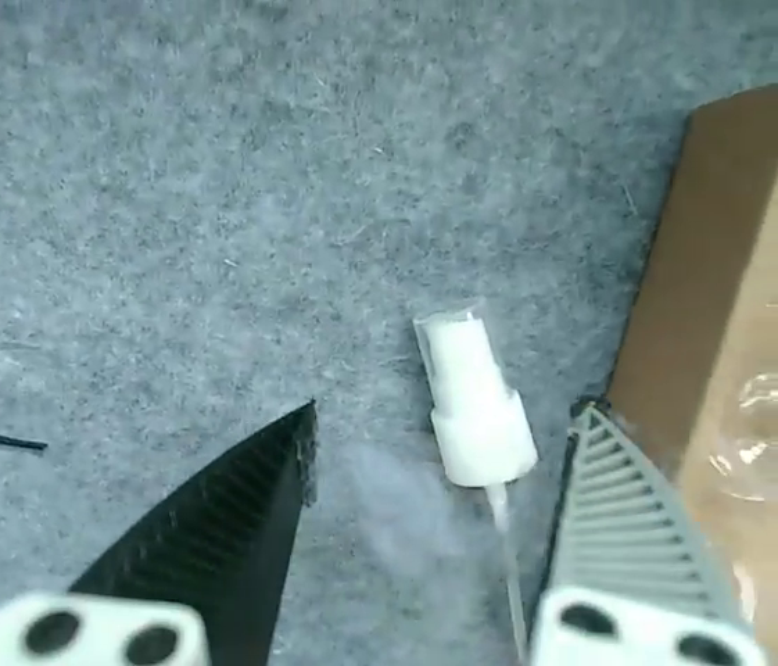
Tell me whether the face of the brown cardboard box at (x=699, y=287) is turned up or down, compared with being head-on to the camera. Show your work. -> Normal (right, down, forward): (-0.97, -0.22, -0.11)
Result: up
